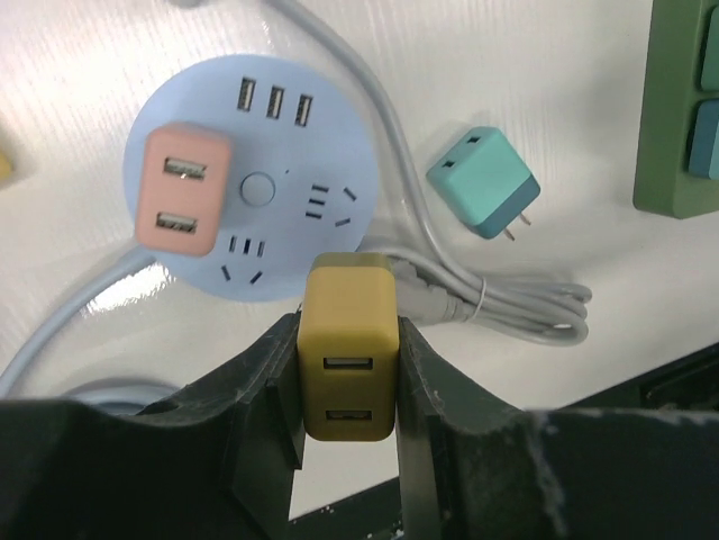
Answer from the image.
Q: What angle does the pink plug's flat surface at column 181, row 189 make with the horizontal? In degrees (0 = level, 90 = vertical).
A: 1 degree.
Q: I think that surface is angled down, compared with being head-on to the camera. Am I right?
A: Yes.
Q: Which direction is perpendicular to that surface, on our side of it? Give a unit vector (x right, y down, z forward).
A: (0.24, 0.34, -0.91)
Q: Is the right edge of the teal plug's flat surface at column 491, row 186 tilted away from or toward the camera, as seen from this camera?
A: Away from the camera.
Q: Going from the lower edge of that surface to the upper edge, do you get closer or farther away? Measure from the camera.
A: Closer.
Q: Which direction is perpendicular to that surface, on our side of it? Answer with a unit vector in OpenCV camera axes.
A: (0.23, 0.31, -0.92)
